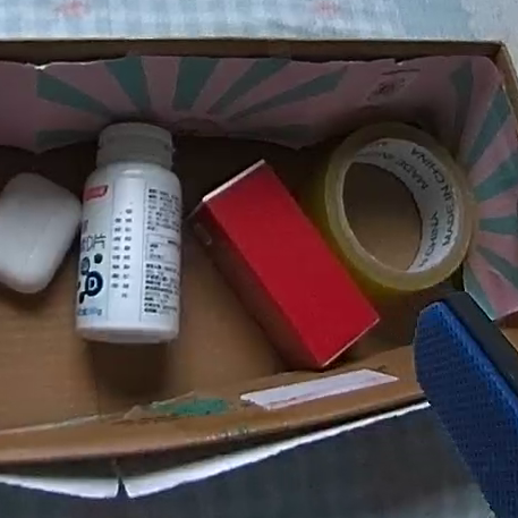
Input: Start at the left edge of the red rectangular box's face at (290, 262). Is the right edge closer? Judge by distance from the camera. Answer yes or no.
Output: no
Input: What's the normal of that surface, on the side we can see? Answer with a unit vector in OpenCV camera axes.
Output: (0.30, -0.21, -0.93)
